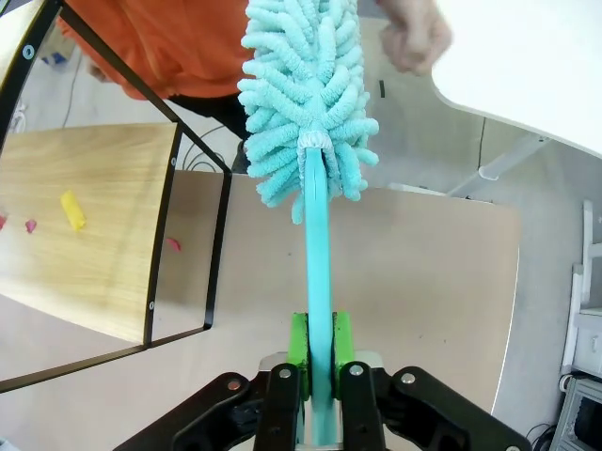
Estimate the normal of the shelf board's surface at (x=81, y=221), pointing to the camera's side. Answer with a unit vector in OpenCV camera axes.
[-0.09, -0.15, -0.99]

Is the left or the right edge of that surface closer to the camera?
the right edge

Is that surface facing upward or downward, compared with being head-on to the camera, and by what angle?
12° upward

